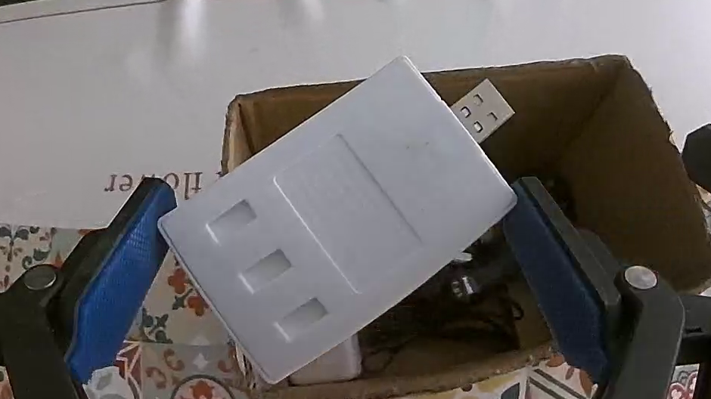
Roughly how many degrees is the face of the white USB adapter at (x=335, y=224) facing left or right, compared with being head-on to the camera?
1° right.
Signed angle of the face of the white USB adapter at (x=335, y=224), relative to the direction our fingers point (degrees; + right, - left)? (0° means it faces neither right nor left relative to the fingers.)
0
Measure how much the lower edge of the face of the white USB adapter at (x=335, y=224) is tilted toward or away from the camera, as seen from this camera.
1° toward.
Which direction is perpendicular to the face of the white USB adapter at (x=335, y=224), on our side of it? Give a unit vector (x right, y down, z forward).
x=0.05, y=-0.07, z=-1.00
